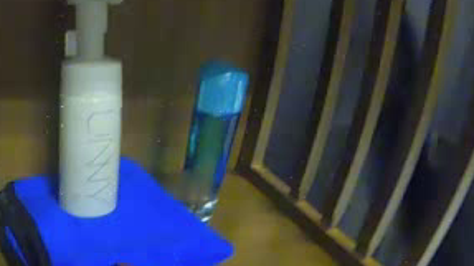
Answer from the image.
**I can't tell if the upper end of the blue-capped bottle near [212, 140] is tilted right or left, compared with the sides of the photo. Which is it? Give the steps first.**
Ends: upper [228, 64]; lower [191, 216]
Result: right

